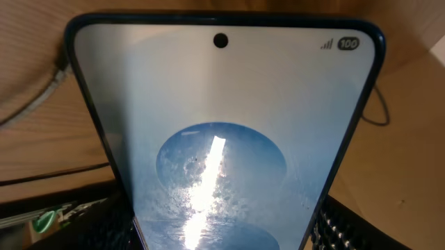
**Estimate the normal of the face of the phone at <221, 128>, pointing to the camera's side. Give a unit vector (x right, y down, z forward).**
[-0.05, 0.53, -0.85]

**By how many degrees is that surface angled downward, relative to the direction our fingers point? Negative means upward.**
6

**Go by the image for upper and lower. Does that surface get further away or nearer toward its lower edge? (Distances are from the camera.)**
Further away.

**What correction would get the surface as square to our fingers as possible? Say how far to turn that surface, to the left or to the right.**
Turn it 2 deg right.

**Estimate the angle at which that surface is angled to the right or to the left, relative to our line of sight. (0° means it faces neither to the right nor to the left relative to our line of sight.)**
4 deg left.

